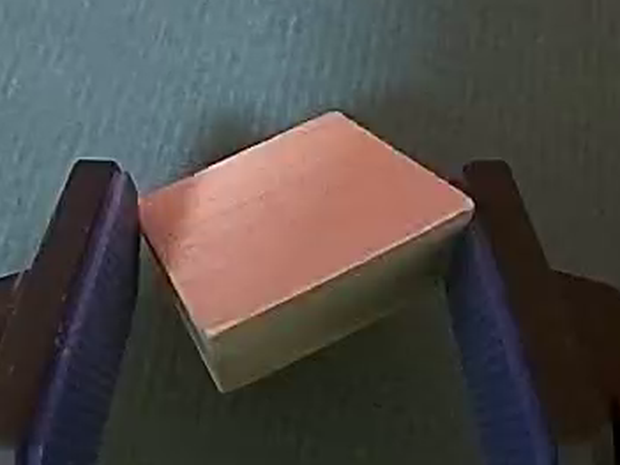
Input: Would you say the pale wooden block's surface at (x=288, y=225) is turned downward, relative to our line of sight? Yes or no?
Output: no
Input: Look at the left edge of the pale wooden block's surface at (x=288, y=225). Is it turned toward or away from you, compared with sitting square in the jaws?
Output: away from me
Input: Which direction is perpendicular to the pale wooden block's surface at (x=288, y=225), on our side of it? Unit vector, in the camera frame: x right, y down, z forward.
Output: x=-0.21, y=-0.79, z=-0.58
